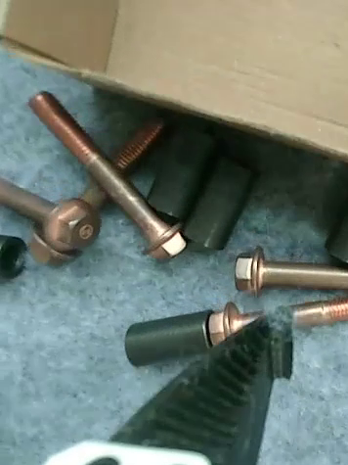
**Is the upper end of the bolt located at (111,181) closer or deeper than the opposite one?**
deeper

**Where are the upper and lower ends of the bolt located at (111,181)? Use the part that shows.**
(35,95) and (177,254)

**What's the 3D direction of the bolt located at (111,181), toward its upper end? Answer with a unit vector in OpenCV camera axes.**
[-0.64, -0.76, 0.07]

